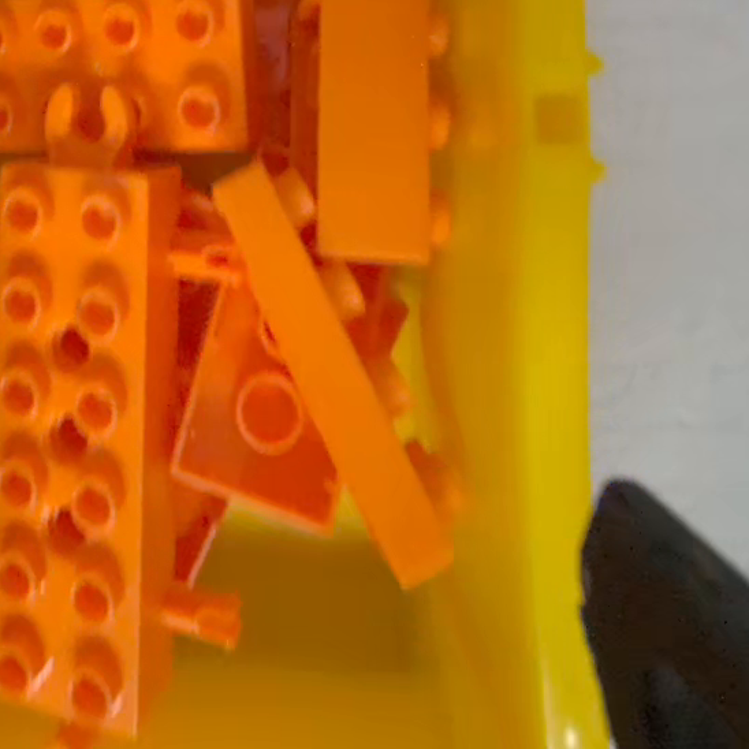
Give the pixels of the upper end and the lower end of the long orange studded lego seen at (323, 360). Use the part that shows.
(229, 174) and (432, 576)

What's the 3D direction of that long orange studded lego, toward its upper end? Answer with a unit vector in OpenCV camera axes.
x=-0.46, y=-0.86, z=-0.21

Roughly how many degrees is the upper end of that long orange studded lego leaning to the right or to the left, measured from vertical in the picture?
left by 27°

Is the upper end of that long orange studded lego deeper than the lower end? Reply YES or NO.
NO

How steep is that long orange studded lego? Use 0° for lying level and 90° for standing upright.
6°

